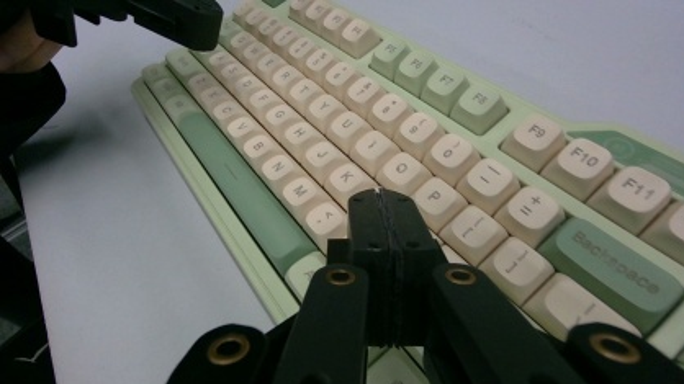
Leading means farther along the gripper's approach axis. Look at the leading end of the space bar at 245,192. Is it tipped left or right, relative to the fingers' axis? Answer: Left.
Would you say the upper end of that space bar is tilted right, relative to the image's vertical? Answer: No.
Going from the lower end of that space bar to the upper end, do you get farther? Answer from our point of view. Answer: Yes.
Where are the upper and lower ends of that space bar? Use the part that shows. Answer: 187,115 and 299,263
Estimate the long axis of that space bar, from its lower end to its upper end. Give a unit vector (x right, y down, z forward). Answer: [-0.59, -0.59, 0.55]
